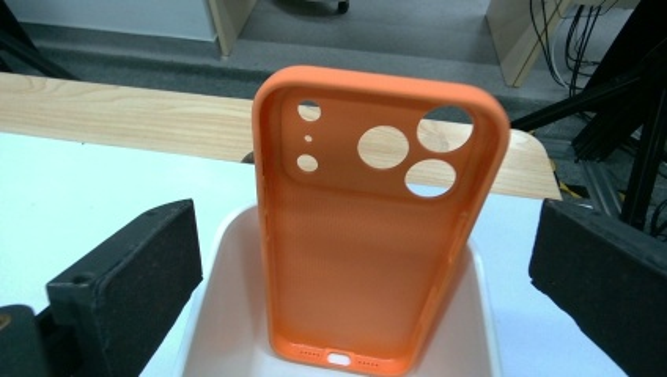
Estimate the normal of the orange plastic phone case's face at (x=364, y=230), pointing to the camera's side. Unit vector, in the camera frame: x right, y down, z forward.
x=-0.15, y=0.57, z=-0.81
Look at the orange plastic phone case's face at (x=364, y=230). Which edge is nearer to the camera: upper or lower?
The upper edge
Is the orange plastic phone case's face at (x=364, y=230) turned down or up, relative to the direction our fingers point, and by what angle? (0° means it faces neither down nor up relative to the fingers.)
Down by 17°
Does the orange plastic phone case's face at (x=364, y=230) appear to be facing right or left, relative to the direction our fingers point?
Left
